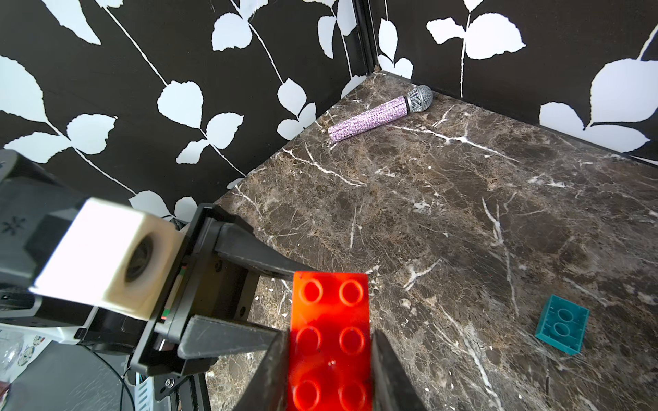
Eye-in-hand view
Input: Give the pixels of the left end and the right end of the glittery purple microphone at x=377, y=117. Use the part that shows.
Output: x=329, y=137 and x=432, y=93
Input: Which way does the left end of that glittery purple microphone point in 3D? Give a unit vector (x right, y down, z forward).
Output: [-0.92, 0.29, 0.28]
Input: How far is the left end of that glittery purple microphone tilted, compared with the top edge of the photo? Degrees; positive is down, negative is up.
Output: 23
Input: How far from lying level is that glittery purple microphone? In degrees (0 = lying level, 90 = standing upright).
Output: 4 deg.
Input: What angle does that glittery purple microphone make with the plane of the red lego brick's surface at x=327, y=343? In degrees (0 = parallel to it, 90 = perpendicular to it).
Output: 22 deg.
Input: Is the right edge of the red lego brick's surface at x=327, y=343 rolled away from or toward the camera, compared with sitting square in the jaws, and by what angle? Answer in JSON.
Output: {"direction": "toward", "degrees": 1}
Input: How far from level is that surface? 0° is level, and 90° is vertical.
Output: 21 deg.
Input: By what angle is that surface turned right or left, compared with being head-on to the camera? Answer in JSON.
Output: {"direction": "none", "degrees": 0}
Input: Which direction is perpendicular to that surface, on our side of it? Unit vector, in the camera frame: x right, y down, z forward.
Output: [0.00, -0.44, -0.90]
